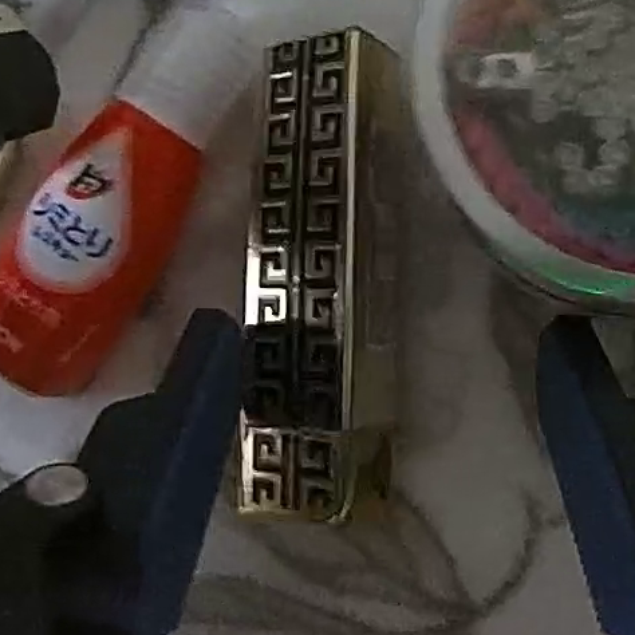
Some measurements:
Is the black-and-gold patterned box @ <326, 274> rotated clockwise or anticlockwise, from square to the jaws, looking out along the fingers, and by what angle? clockwise by 3 deg
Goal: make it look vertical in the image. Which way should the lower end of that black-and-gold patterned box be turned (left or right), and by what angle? turn it right by 3 deg
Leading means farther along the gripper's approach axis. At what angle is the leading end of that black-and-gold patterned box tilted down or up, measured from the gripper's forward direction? up by 59 deg
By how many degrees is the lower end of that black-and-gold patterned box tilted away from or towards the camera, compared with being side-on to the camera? towards by 6 deg
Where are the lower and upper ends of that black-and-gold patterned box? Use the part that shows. <315, 522> and <340, 24>
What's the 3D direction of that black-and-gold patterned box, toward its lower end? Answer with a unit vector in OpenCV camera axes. [-0.05, 1.00, -0.04]
